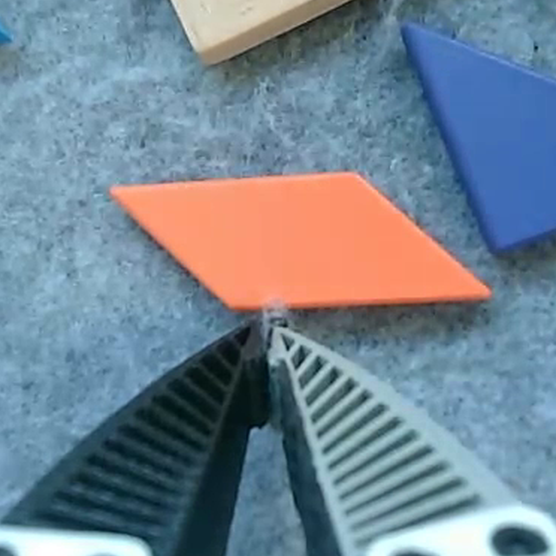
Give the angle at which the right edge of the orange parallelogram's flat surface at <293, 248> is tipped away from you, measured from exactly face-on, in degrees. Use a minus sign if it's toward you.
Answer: -7
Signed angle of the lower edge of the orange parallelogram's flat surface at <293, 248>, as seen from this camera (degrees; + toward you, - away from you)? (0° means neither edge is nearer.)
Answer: 3
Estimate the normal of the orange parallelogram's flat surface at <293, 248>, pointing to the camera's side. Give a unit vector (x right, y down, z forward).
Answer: (-0.15, -0.01, -0.99)
